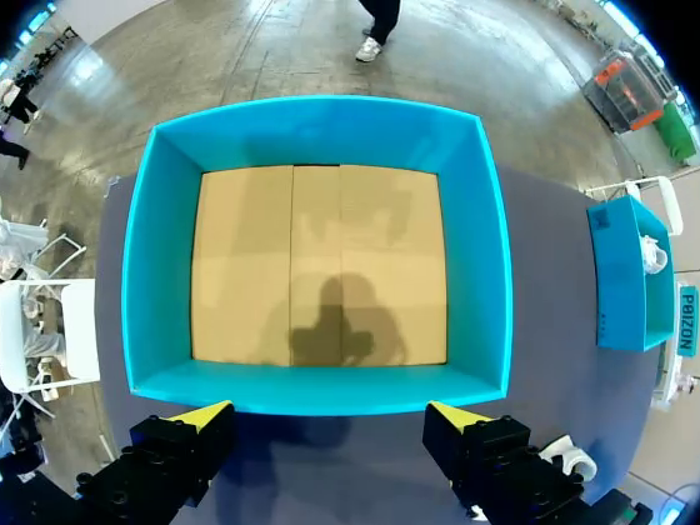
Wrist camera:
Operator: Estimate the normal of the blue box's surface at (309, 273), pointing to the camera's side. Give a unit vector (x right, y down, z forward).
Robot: (0.08, -0.16, -0.98)
